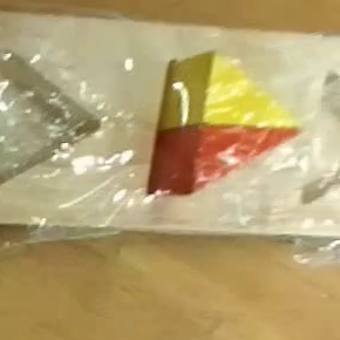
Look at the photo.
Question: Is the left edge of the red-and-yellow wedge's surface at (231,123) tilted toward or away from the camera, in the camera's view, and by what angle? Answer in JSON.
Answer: {"direction": "toward", "degrees": 38}

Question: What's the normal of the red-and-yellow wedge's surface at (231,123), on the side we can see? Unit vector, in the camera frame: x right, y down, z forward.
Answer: x=0.59, y=0.01, z=-0.81

